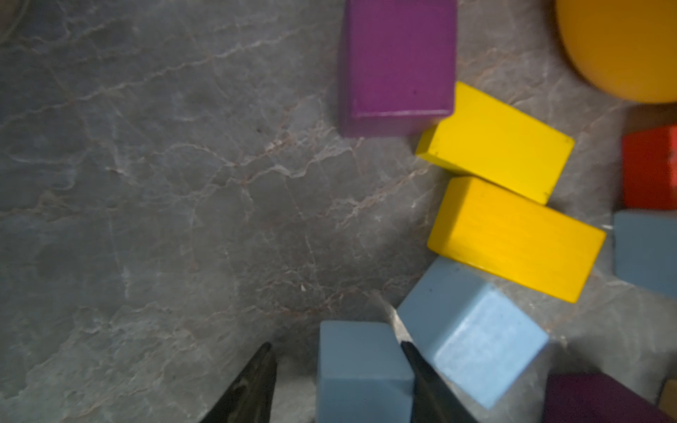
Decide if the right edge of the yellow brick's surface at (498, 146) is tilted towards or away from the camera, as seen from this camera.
away
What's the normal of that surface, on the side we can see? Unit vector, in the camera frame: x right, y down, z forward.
[0.08, 0.15, -0.99]
